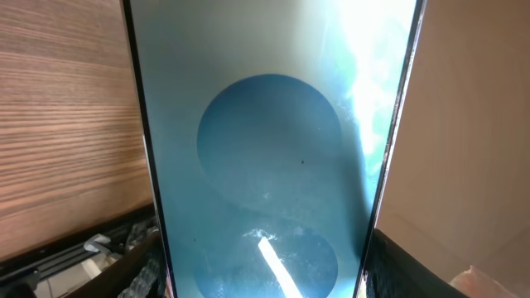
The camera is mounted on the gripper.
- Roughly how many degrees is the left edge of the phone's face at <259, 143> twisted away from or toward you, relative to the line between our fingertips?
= toward me by 3 degrees
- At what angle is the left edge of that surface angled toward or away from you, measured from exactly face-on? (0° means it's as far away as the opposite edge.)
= toward me by 2 degrees
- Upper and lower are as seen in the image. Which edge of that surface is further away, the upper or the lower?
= the lower edge
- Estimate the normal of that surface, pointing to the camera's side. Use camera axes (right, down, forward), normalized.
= x=0.05, y=0.30, z=-0.95
